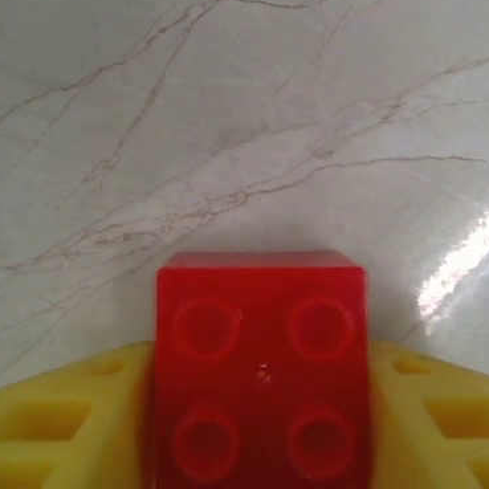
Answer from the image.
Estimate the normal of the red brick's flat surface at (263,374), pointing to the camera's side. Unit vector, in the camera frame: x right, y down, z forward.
x=0.01, y=0.08, z=-1.00

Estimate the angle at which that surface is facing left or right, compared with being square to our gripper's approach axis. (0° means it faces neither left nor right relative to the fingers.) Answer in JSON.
{"direction": "right", "degrees": 2}

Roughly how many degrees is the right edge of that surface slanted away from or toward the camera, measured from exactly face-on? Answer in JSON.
{"direction": "away", "degrees": 3}

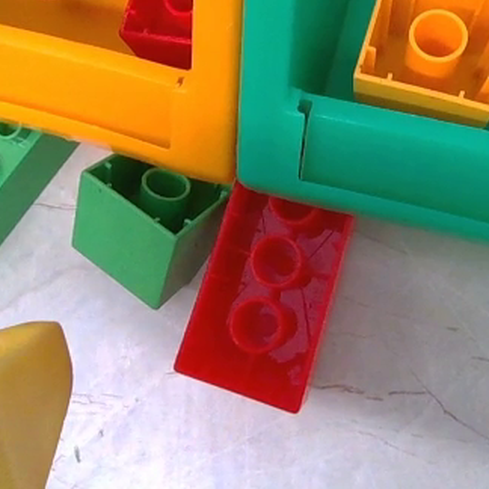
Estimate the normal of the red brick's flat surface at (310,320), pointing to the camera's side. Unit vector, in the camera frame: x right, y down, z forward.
x=-0.19, y=-0.12, z=-0.97

